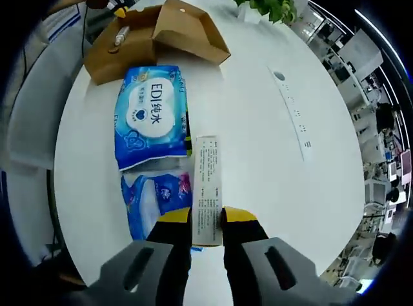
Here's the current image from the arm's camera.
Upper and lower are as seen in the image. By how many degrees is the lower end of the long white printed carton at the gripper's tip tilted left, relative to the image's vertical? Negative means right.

1

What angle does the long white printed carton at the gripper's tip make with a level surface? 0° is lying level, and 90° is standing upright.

17°.

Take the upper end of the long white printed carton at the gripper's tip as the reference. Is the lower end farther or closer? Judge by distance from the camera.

Closer.

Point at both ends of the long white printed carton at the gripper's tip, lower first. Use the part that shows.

column 206, row 246 and column 207, row 135

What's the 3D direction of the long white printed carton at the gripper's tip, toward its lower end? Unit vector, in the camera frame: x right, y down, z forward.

(-0.02, 0.86, -0.51)

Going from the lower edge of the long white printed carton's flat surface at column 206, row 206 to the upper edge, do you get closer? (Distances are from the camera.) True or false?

False.

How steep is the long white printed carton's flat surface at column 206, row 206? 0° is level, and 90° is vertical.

21°.

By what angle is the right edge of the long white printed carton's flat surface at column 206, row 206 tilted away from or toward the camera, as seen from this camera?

2° toward the camera.

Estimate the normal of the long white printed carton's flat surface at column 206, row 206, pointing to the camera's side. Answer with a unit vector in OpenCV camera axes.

(-0.03, -0.52, -0.86)

